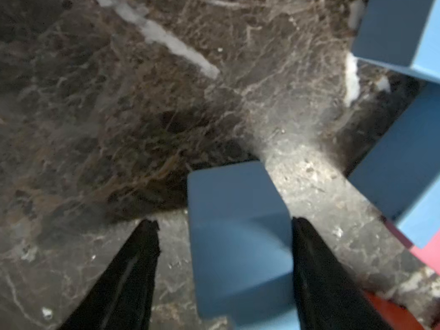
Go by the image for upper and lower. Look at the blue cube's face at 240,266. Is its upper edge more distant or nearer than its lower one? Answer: Nearer
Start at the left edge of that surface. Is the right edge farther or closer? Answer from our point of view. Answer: Farther
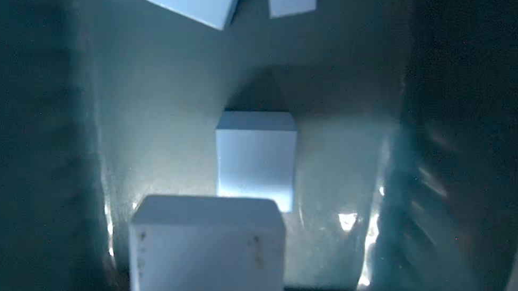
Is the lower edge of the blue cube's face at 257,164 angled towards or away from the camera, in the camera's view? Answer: Away from the camera
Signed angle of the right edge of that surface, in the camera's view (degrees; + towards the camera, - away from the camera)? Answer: 0
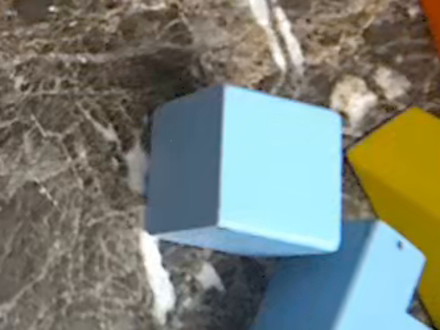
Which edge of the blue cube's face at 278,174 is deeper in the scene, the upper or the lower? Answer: The upper edge
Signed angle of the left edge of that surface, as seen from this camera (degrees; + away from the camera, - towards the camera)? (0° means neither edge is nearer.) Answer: -36
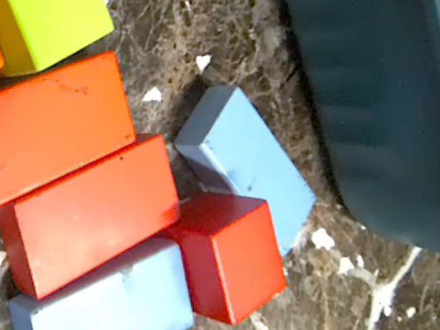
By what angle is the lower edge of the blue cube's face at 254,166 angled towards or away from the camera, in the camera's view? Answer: 4 degrees away from the camera
